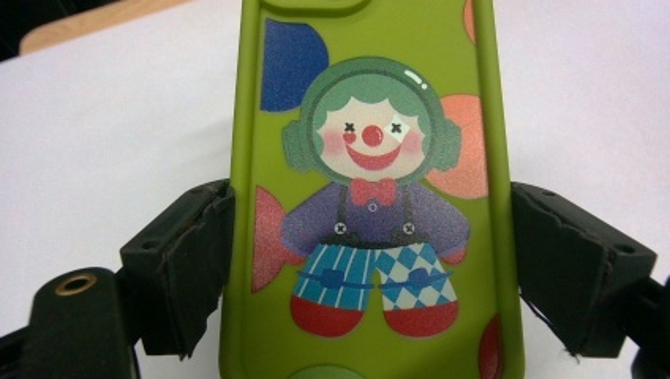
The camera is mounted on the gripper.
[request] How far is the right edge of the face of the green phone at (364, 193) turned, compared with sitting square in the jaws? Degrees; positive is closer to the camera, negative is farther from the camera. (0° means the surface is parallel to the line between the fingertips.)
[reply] 0
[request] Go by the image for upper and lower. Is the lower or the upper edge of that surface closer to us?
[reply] The lower edge
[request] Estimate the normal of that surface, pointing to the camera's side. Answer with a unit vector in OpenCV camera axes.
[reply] (0.00, -0.17, -0.98)
